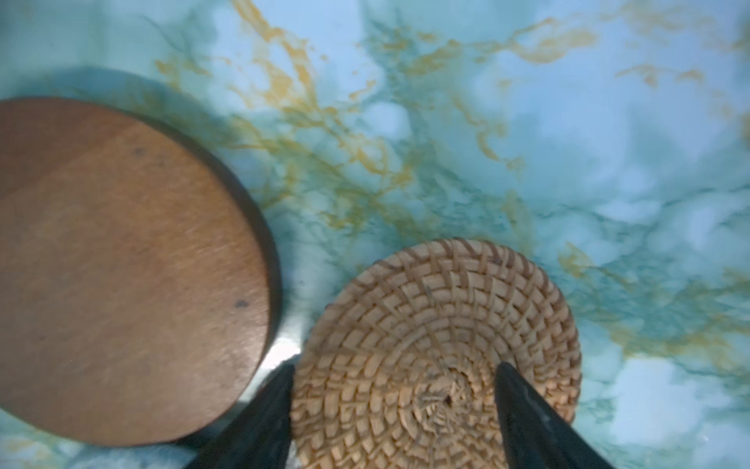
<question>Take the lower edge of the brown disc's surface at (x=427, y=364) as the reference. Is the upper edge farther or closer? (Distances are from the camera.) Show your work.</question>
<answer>Normal (right, down, forward): [0.09, 0.16, -0.98]
Result: Closer.</answer>
